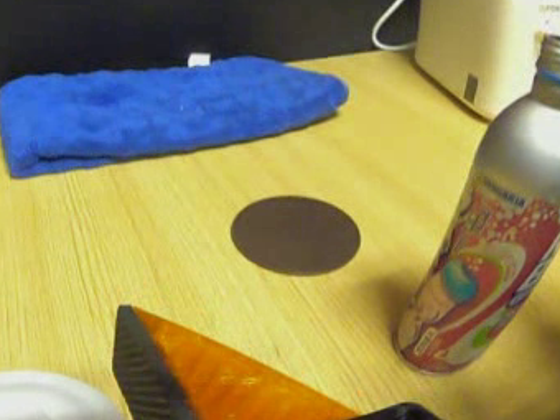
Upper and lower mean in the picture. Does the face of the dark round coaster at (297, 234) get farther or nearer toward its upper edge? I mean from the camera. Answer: farther
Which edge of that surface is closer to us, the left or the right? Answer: the left edge
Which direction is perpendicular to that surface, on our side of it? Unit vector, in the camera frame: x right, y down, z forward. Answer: x=0.11, y=-0.80, z=-0.59
